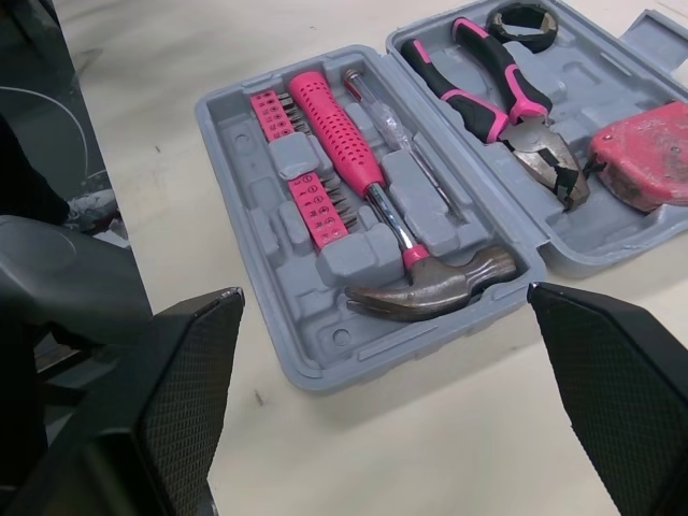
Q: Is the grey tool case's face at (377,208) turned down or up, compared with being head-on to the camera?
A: up
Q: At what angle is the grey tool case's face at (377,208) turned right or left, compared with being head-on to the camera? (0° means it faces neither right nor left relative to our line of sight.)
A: left by 9 degrees
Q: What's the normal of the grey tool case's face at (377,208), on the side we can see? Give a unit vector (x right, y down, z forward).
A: [-0.19, -0.50, -0.85]
